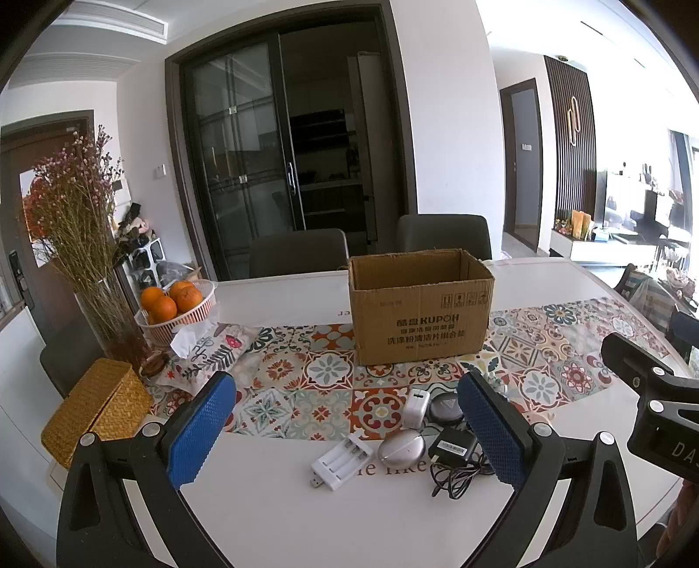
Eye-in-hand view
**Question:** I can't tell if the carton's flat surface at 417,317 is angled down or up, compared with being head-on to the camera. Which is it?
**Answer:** down

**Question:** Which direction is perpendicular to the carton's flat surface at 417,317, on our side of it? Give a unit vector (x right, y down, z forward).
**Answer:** [-0.01, 0.45, -0.89]

